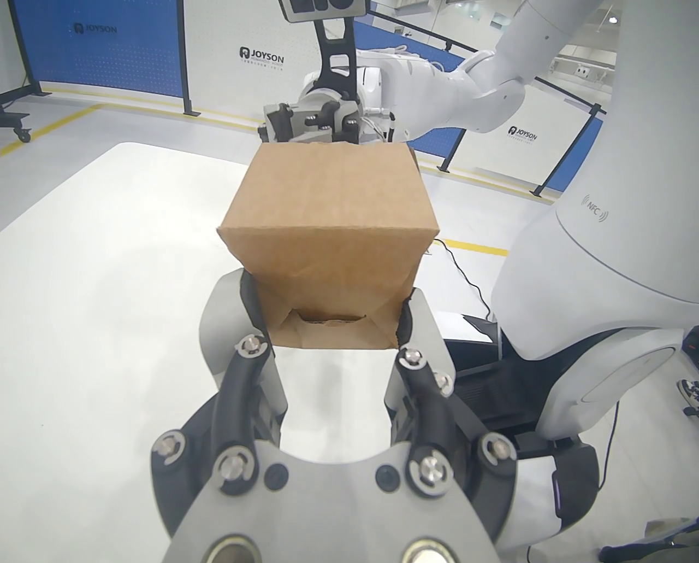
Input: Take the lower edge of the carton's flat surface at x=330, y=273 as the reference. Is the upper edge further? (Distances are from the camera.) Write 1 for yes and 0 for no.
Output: 0
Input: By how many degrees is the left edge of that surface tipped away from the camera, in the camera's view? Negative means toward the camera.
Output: 4
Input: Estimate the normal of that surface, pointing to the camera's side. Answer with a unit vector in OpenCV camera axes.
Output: (0.00, 0.75, -0.66)
